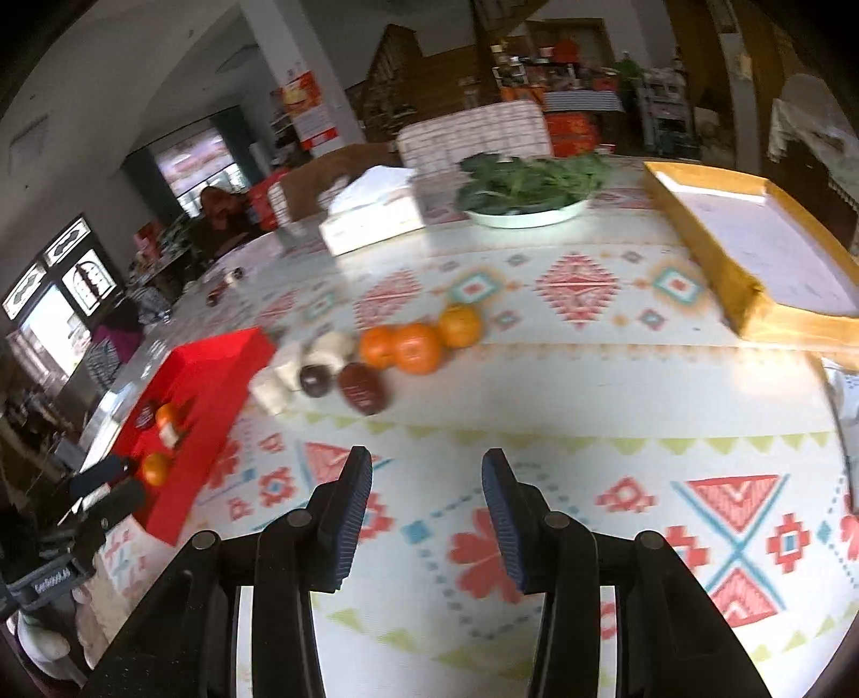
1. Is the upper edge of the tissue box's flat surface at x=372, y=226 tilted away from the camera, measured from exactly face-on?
No
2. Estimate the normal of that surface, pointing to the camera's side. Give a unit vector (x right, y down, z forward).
[-0.02, 0.66, -0.75]
